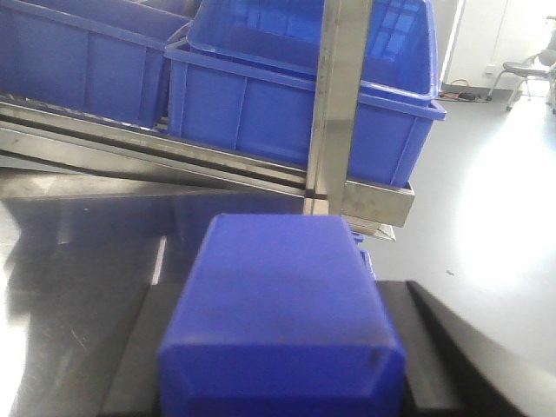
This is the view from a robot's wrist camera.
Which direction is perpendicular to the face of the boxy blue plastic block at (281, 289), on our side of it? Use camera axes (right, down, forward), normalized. x=-0.02, y=-0.92, z=-0.40
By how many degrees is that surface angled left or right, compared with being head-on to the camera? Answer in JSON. {"direction": "left", "degrees": 2}
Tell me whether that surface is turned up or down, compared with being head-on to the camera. Up.
